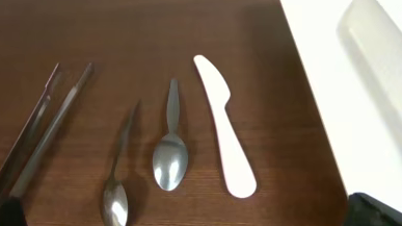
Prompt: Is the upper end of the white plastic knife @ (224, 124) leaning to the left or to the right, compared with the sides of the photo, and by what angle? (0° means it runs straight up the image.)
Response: left by 15 deg

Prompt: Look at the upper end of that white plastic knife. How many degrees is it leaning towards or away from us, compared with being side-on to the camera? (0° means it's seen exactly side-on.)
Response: away by 42 deg

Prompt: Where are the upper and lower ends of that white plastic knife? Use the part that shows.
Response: (205, 53) and (243, 198)

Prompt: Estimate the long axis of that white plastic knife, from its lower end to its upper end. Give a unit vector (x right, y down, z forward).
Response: [-0.14, -0.72, 0.68]

